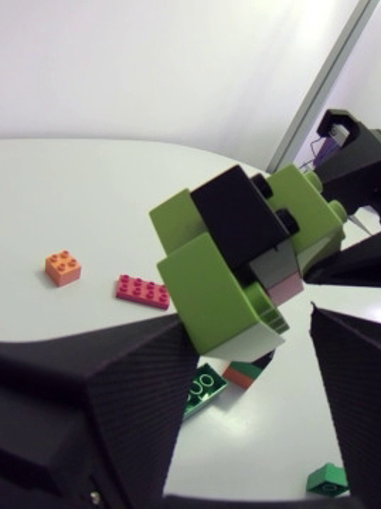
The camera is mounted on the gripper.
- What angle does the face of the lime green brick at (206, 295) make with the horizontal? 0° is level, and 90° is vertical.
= 65°
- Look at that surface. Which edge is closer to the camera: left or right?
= right
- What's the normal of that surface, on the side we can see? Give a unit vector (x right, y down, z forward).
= [-0.45, -0.13, -0.88]
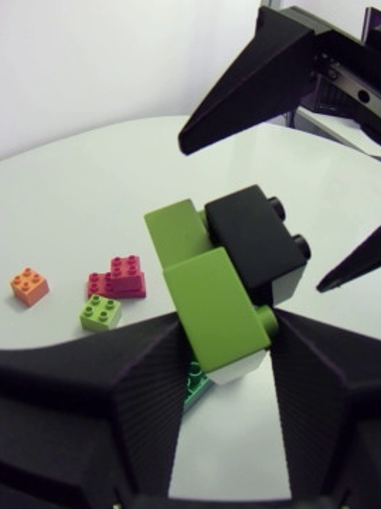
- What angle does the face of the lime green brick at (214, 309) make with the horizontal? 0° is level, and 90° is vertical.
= 32°
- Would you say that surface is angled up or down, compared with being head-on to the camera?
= up
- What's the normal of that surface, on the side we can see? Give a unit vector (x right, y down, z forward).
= [-0.16, -0.38, -0.91]
